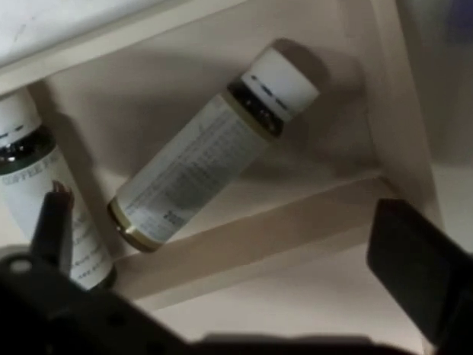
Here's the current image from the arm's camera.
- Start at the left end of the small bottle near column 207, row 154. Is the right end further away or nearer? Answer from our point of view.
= Nearer.
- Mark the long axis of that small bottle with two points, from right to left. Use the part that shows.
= column 295, row 67 and column 123, row 238
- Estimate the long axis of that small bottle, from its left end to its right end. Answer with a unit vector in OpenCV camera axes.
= (0.70, -0.69, -0.19)
